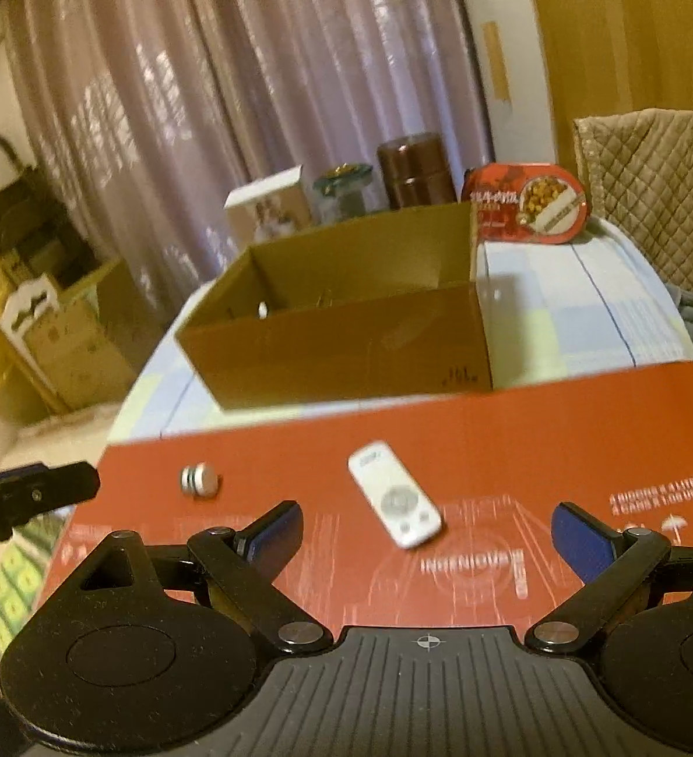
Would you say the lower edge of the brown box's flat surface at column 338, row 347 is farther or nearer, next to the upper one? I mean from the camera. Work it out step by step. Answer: Normal (right, down, forward): [-0.21, 0.70, -0.69]
Result: farther
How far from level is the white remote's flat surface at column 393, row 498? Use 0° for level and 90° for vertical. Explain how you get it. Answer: Normal (right, down, forward): [-0.36, -0.73, -0.59]
Up: [-0.32, -0.74, -0.60]
Result: 2 deg
